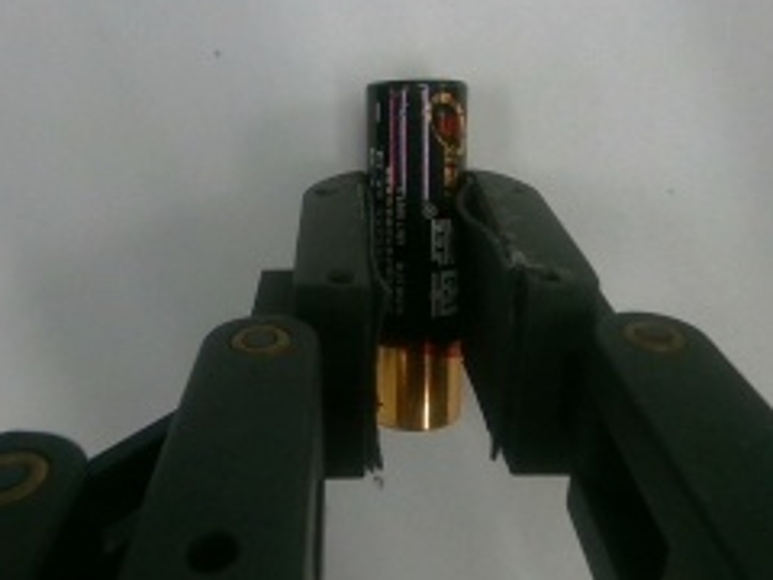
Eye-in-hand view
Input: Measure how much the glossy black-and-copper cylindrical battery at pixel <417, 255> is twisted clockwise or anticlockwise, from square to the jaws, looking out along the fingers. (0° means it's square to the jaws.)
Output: 3 deg anticlockwise
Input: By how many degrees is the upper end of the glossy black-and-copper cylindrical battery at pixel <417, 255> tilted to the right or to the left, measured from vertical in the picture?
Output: 2 deg to the left
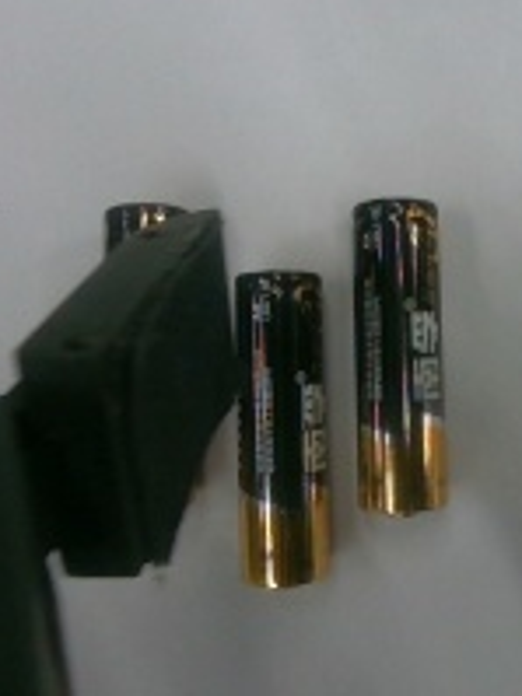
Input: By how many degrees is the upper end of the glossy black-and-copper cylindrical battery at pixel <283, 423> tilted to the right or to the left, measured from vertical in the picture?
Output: 1 deg to the left
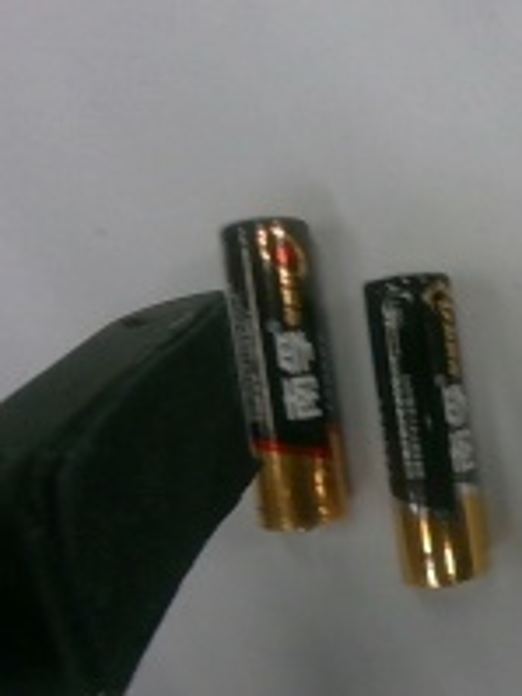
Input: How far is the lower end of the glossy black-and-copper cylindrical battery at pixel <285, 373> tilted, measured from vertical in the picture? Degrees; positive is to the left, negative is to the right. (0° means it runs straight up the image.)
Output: -10
